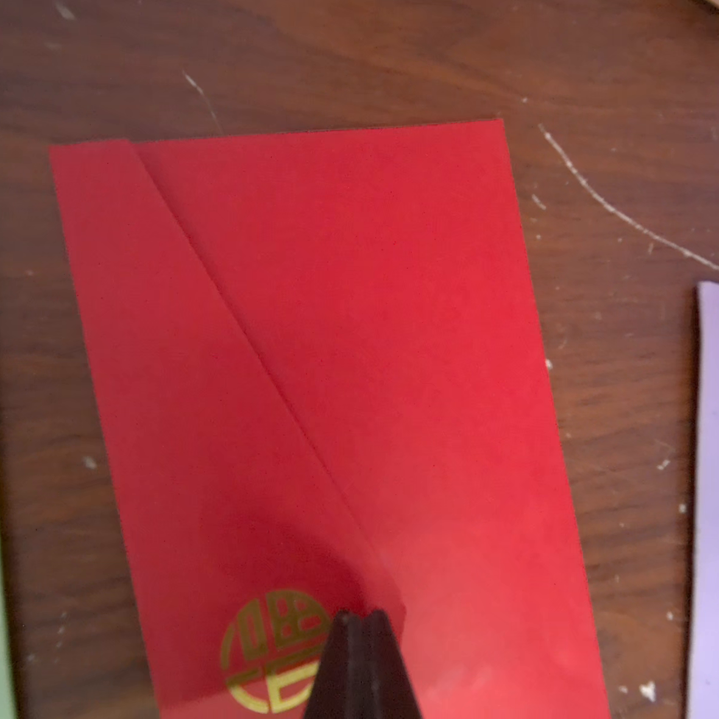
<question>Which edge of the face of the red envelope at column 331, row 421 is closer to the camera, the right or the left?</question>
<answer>Left.</answer>
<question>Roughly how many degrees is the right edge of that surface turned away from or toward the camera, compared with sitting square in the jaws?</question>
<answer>15 degrees away.</answer>
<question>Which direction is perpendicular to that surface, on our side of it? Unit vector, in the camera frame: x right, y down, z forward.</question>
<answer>x=0.26, y=-0.11, z=-0.96</answer>
